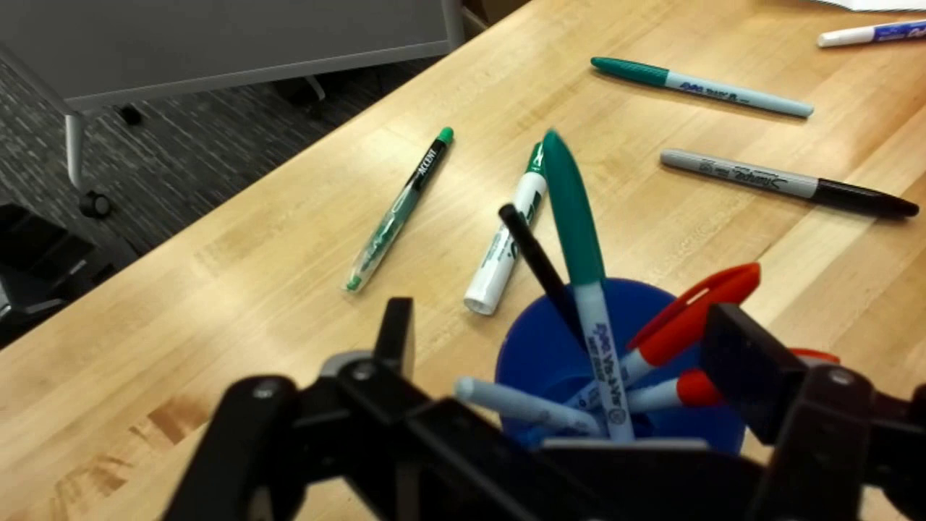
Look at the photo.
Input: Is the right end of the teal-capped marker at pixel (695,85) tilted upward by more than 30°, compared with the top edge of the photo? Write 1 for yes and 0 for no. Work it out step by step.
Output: Ends: right (812,112); left (590,61)
Result: 0
